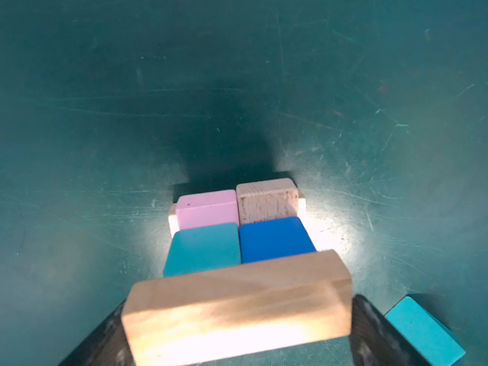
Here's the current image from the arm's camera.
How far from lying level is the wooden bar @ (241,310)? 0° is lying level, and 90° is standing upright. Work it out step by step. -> Ends: left (120,336); right (354,287)
Axis, right to left (right, down, forward): x=-0.99, y=0.16, z=-0.04
Up: x=0.07, y=0.37, z=-0.93
Result: 2 degrees.
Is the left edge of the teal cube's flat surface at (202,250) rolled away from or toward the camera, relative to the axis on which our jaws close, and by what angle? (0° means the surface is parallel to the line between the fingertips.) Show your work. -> Normal (right, down, forward): x=-0.09, y=-0.87, z=-0.48
Line between the fingertips: x=1.00, y=0.00, z=0.01
Result: 5 degrees away from the camera.
